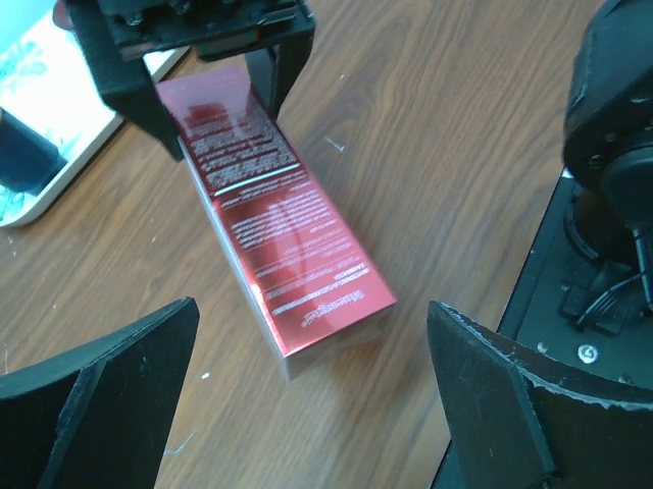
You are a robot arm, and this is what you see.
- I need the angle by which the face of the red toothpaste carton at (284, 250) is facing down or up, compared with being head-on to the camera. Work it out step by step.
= Normal (right, down, forward): [0.06, -0.50, -0.86]
Result: 29 degrees up
